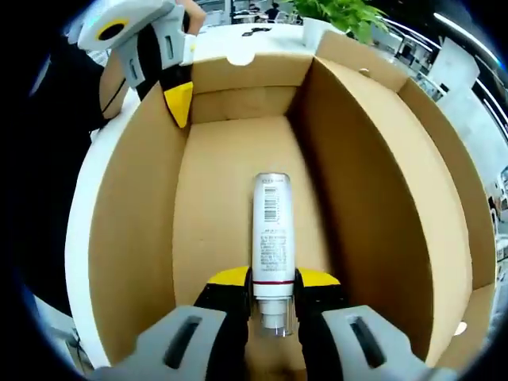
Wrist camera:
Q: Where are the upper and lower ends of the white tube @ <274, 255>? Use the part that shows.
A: <272, 173> and <274, 336>
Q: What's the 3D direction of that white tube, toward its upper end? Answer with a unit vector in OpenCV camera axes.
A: [0.01, -0.93, 0.36]
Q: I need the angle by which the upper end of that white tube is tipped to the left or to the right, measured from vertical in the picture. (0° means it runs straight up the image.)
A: Left by 1°
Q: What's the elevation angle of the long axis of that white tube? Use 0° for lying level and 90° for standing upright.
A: 6°
